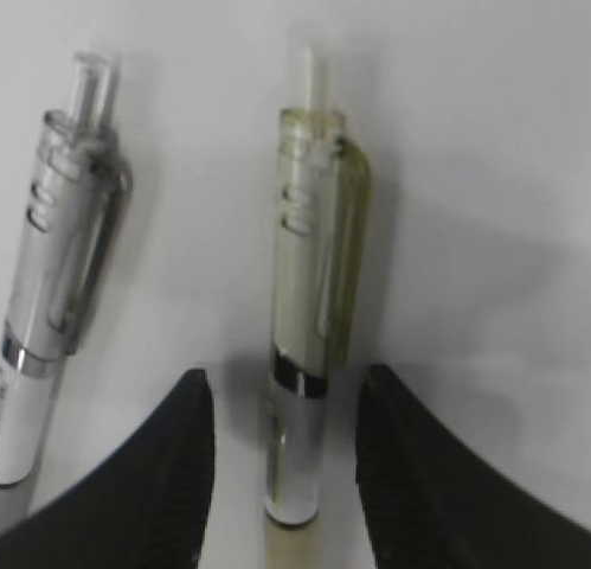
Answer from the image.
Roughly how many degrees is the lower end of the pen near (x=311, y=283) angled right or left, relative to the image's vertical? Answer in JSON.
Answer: {"direction": "left", "degrees": 5}
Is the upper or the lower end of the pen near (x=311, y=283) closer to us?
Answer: The upper end
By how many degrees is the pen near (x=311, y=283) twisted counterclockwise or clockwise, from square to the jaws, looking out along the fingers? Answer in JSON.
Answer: {"direction": "clockwise", "degrees": 3}
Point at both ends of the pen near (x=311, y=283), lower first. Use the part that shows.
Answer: (x=292, y=526) and (x=330, y=49)
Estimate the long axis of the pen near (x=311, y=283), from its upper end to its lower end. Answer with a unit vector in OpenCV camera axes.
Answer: x=-0.06, y=0.92, z=0.38
